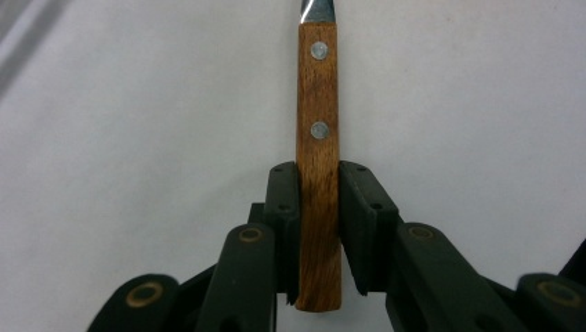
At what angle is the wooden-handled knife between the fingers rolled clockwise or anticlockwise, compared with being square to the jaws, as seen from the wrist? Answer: anticlockwise by 1 degree
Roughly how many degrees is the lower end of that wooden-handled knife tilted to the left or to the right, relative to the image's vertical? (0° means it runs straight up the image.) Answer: to the right by 1 degree
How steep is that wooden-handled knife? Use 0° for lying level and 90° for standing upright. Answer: 0 degrees
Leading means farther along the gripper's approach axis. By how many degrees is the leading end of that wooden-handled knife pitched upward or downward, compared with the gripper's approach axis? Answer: upward by 70 degrees
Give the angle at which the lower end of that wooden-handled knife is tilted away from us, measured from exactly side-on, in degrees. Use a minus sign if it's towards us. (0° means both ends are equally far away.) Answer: -5
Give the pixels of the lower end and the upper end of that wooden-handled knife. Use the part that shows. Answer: <320, 312> and <316, 0>
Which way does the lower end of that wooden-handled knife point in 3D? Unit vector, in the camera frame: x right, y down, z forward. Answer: x=0.01, y=1.00, z=-0.05
